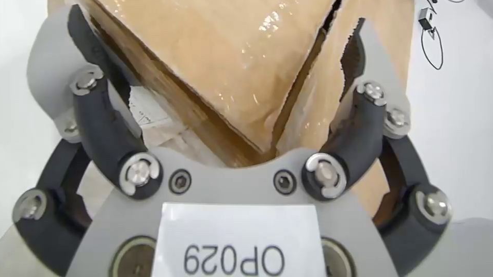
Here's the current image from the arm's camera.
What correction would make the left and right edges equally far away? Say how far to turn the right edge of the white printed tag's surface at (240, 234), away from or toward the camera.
Turn it 2° toward the camera.
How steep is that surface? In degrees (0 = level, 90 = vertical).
38°.
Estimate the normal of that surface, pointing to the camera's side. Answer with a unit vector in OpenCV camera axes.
[0.05, -0.38, -0.92]
